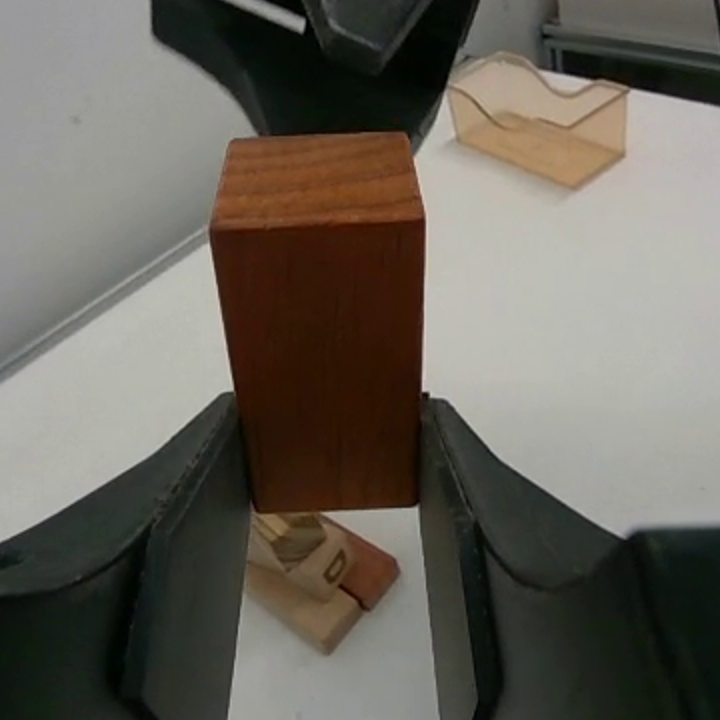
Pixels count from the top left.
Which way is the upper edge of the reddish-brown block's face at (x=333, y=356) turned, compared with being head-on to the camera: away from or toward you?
Toward.
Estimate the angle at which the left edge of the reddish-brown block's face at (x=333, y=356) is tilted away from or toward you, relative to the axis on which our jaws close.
1 degree toward.
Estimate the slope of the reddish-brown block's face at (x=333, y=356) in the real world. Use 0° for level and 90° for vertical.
83 degrees.
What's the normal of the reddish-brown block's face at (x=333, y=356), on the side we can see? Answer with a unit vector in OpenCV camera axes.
[0.02, 0.60, -0.80]
